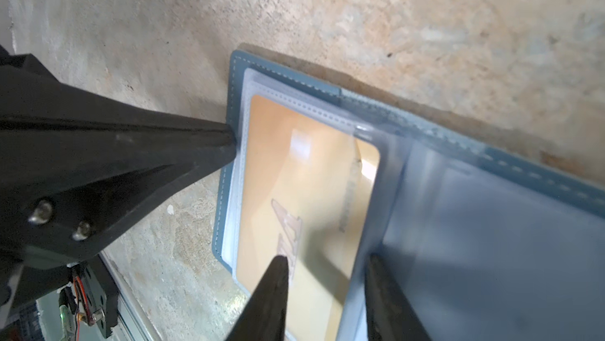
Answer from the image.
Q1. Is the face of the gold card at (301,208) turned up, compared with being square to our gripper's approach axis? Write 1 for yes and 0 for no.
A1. 1

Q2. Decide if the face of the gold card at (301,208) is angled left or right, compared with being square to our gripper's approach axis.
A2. Left.

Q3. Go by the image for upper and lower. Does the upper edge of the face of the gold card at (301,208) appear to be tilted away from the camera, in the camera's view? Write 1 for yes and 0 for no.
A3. 0

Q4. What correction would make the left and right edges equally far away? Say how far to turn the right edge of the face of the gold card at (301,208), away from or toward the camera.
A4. Turn it away from the camera by 43 degrees.

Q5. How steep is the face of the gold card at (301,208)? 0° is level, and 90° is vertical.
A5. 4 degrees.

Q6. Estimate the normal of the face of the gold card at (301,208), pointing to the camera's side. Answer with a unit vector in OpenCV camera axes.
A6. [-0.64, 0.24, -0.73]

